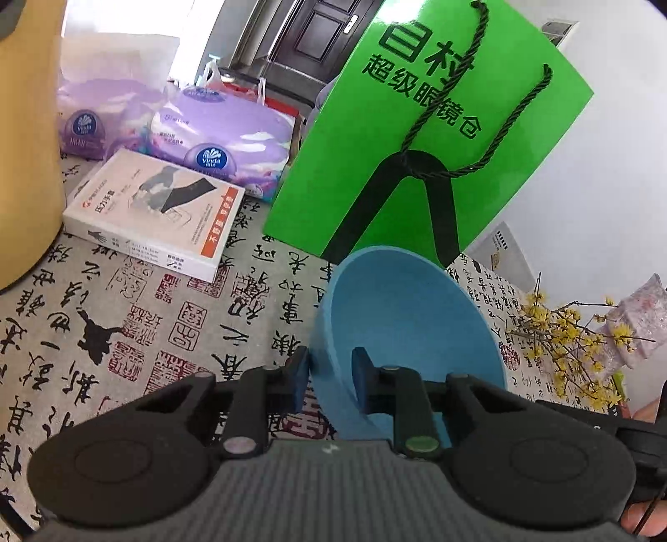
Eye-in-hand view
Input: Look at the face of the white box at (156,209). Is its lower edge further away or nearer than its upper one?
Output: Nearer
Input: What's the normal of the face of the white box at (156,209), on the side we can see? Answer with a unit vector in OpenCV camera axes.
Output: x=0.45, y=-0.56, z=-0.70
